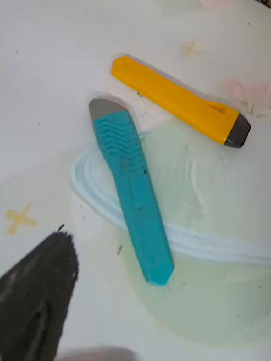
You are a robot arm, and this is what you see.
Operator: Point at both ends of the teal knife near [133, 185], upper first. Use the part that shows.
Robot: [107, 94] and [162, 285]
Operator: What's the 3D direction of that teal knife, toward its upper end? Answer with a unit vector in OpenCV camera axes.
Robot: x=-0.33, y=-0.92, z=0.23
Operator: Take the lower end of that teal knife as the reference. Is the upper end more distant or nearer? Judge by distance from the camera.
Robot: More distant.
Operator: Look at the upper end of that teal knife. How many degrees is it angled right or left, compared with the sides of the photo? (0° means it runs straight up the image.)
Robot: 16° left.
